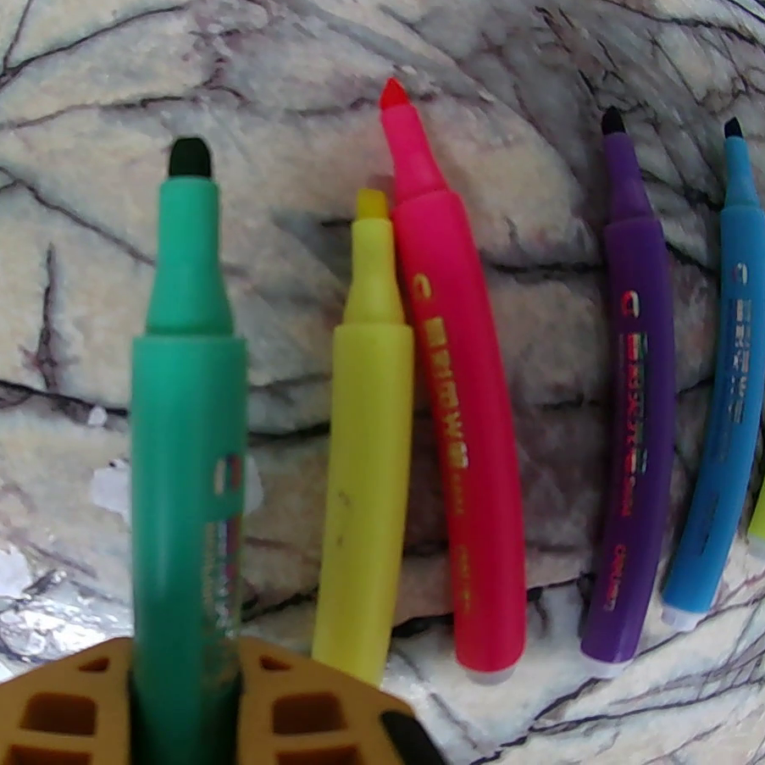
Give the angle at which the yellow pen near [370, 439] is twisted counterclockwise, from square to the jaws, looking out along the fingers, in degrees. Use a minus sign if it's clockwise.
-3
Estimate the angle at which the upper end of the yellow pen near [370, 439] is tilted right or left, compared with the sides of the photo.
3° right
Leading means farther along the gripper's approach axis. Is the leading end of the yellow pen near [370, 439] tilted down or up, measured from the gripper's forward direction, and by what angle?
59° up
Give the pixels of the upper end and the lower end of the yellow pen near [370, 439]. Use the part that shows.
[371, 190] and [343, 683]
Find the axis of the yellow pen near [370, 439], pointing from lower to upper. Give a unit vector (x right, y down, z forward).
x=0.02, y=-1.00, z=-0.01
